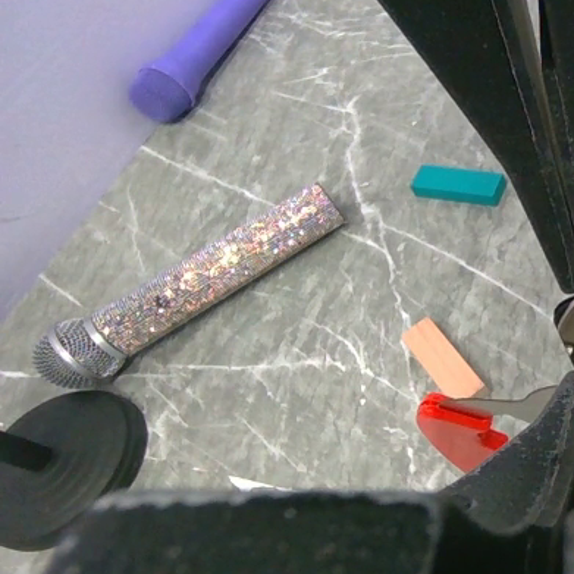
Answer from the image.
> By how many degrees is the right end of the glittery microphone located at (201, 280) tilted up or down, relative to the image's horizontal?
32 degrees up.
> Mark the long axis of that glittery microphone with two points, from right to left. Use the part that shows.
(329, 199) and (45, 378)
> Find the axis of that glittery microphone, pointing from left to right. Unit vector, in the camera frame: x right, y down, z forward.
(0.80, -0.60, -0.06)
